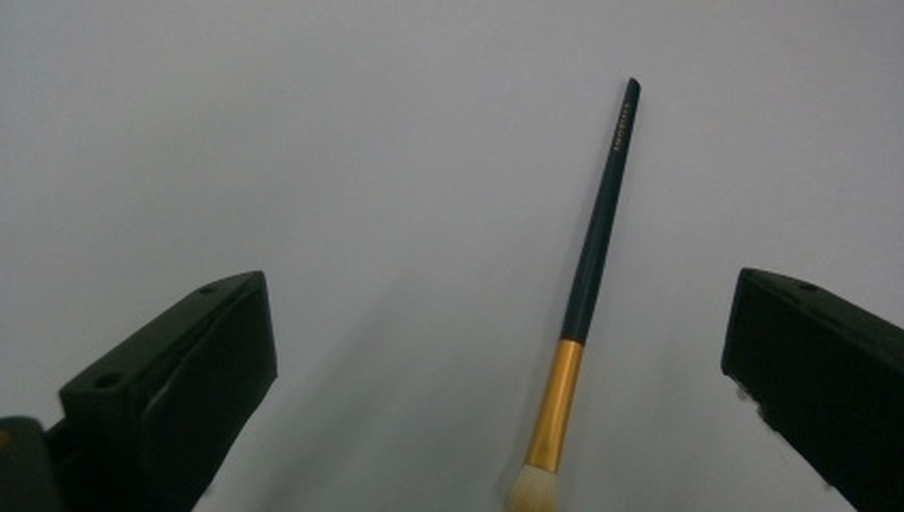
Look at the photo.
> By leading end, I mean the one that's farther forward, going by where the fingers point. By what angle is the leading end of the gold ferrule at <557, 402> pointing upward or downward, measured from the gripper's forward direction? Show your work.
Ends: upper <572, 340>; lower <540, 468>
Axis, lower to upper (right, down, forward): [0.32, -0.88, 0.35]
Fingers: [0.00, -0.30, 0.95]
Result: 51° up
